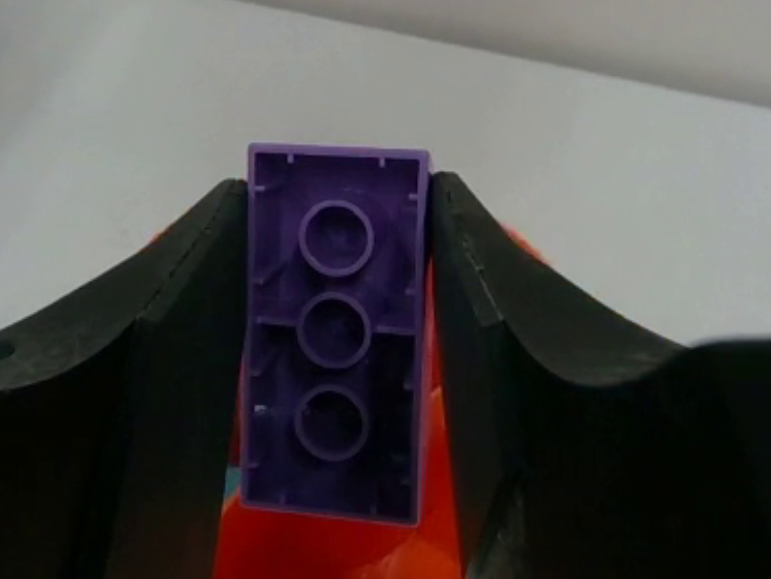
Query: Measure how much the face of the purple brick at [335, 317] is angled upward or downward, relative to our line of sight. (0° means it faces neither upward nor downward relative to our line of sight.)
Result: 5° down
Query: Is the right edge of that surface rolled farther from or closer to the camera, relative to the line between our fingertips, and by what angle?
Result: 6° closer
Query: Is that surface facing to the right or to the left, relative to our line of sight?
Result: left
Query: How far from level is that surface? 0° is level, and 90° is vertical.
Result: 41°
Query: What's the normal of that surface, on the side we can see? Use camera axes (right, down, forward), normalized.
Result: (-0.09, 0.05, -0.99)
